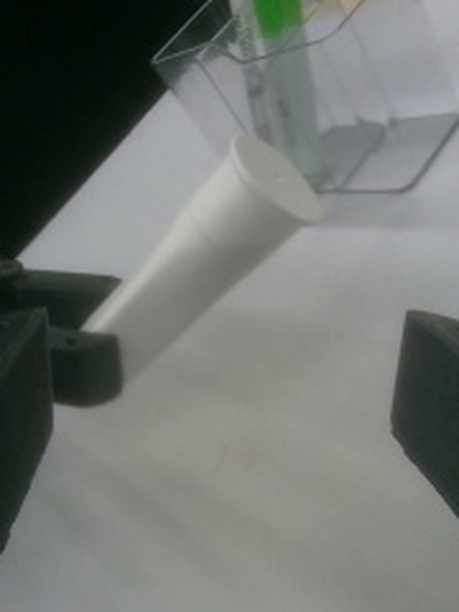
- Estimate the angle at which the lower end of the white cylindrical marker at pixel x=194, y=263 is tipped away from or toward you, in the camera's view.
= Away from me by 33°
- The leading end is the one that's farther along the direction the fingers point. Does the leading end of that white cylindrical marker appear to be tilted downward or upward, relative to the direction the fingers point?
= Downward
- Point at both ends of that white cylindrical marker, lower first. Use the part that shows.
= x=104, y=361 and x=287, y=161
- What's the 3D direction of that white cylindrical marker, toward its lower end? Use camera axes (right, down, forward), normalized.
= [-0.61, 0.59, 0.52]
